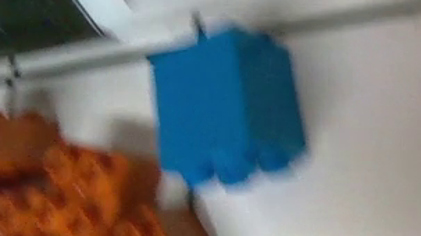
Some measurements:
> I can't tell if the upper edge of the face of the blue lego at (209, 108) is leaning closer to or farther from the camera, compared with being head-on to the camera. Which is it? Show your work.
Normal (right, down, forward): (-0.64, -0.14, -0.76)
Result: farther from the camera
